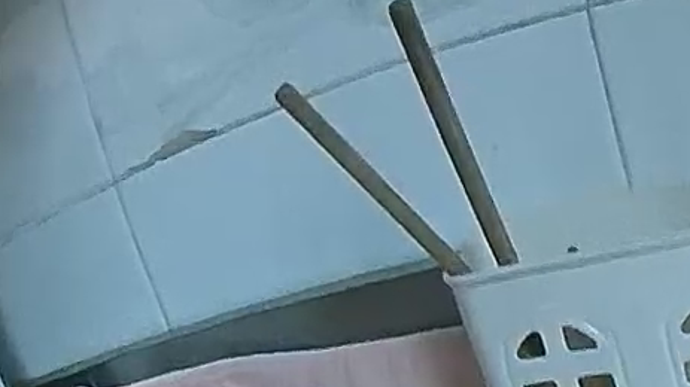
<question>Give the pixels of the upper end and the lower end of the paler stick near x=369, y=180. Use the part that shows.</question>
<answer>x=278, y=87 and x=462, y=273</answer>
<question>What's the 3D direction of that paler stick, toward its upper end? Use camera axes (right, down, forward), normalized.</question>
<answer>[-0.70, -0.68, -0.23]</answer>
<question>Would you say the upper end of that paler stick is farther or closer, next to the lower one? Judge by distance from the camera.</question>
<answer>Closer</answer>
